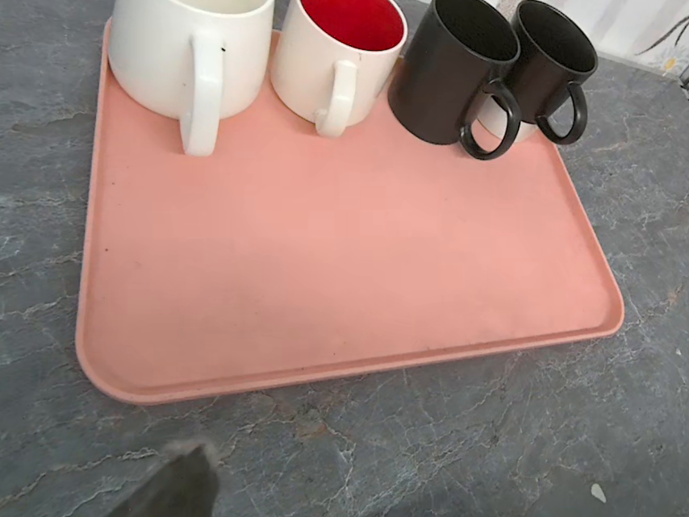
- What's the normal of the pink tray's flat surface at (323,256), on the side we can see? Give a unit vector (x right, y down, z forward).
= [0.31, -0.48, -0.82]
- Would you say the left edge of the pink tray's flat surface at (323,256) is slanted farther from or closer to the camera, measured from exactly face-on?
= Closer
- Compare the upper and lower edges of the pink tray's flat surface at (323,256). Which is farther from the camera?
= Upper
